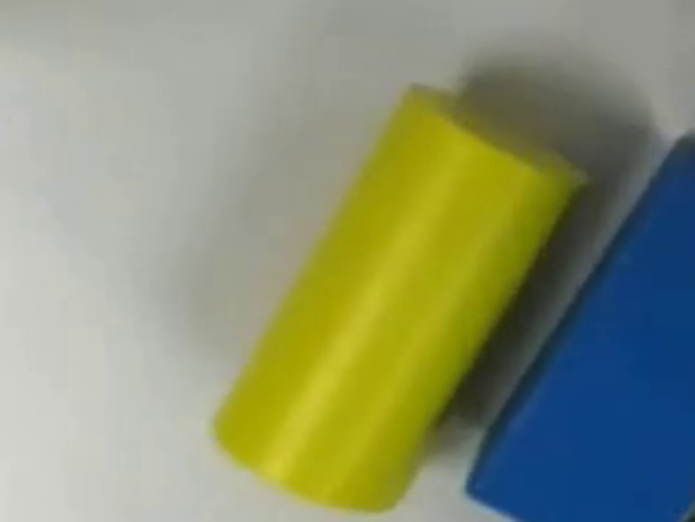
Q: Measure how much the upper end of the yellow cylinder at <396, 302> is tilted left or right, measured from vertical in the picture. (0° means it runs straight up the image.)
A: right by 29°
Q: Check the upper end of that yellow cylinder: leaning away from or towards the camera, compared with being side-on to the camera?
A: towards the camera
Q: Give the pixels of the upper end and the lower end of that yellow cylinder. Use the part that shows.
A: <496, 118> and <292, 492>
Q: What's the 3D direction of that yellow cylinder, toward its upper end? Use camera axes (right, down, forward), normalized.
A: [0.43, -0.87, -0.22]
